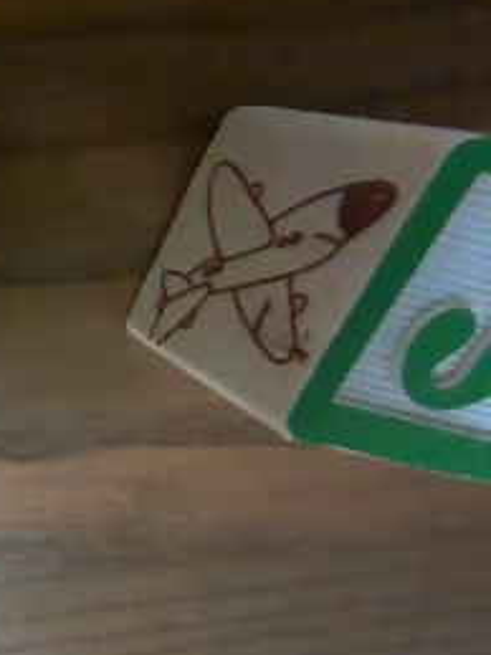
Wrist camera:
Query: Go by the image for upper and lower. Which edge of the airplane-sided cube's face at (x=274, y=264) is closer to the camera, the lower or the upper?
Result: the lower edge
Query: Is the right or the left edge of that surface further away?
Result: the left edge
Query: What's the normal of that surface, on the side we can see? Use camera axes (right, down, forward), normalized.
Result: x=-0.73, y=-0.23, z=-0.64
